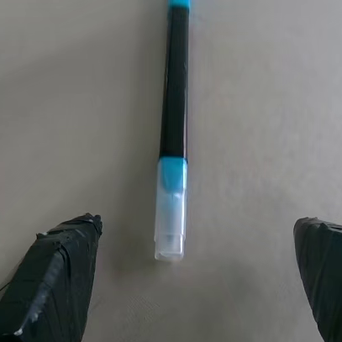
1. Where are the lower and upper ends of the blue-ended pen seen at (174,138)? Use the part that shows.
(169,260) and (179,0)
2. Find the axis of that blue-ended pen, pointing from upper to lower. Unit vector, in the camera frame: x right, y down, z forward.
(-0.03, 0.85, -0.52)
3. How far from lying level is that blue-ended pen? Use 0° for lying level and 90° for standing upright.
0°
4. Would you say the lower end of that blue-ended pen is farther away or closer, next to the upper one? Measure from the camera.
closer
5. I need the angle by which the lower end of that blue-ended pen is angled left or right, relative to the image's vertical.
left by 2°
